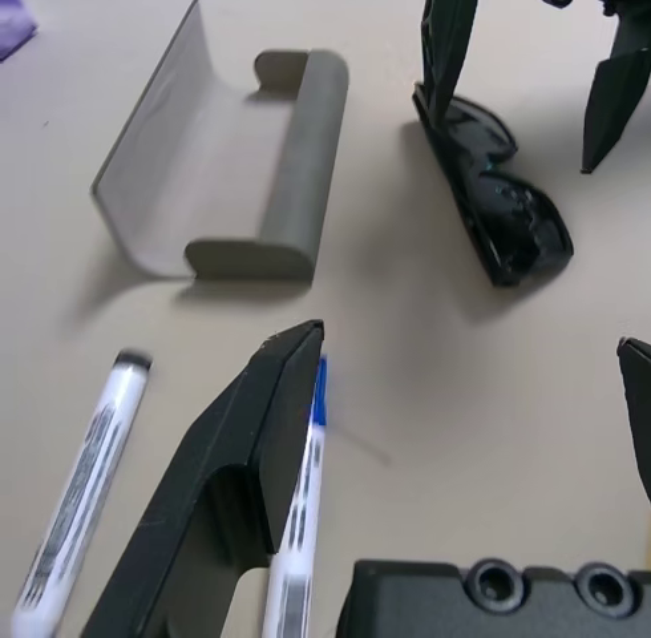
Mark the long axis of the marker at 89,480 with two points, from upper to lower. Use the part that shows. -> 138,352 and 28,637
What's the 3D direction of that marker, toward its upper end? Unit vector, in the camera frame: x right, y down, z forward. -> x=0.14, y=-0.84, z=0.53
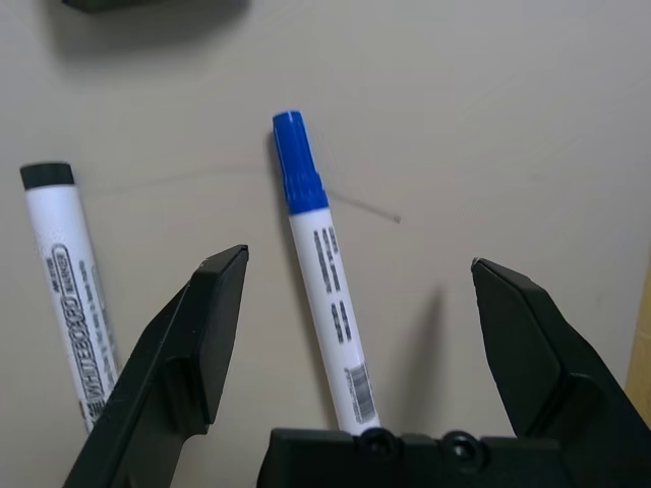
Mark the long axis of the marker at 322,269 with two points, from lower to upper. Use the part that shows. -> 362,433 and 284,112
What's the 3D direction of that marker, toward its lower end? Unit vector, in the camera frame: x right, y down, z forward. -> x=0.23, y=0.97, z=0.06
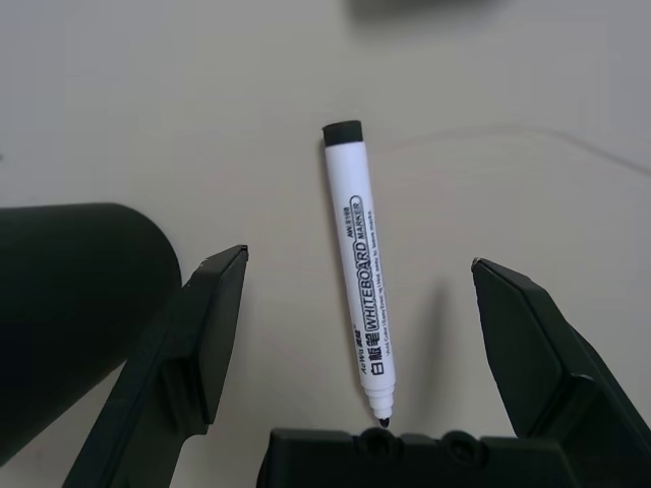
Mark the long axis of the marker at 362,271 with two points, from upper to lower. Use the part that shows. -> 341,122 and 384,427
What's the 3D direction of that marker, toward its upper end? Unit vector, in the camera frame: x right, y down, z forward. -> x=-0.15, y=-0.98, z=-0.16
